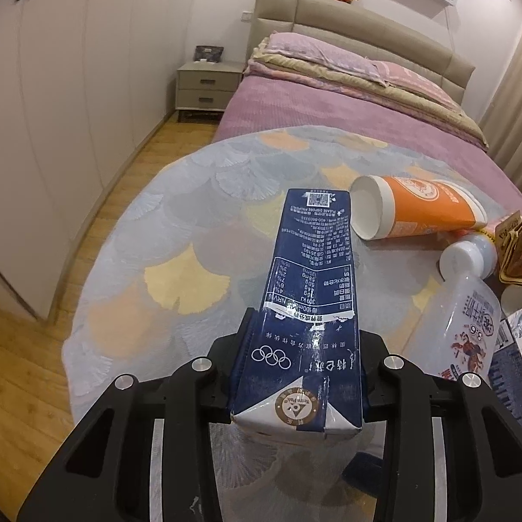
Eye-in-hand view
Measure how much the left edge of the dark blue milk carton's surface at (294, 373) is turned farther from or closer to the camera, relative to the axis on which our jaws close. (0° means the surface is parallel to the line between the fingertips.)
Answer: 0°
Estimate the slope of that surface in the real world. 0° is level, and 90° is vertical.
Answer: 16°
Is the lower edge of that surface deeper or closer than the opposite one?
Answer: Closer
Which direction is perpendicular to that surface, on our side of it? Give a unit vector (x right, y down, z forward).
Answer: (-0.09, -0.70, -0.71)
